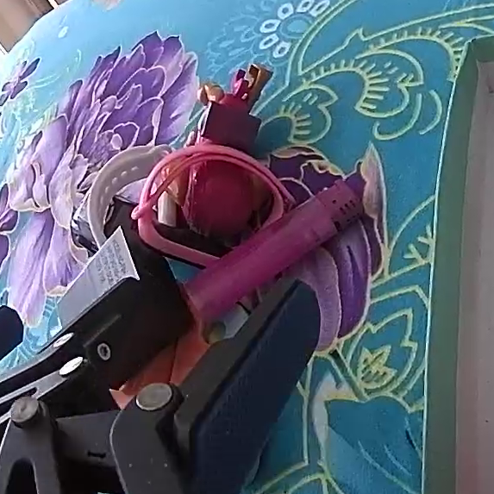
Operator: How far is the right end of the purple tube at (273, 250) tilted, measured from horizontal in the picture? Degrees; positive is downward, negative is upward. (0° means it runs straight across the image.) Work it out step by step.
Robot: Ends: right (357, 192); left (191, 310)
Result: -35
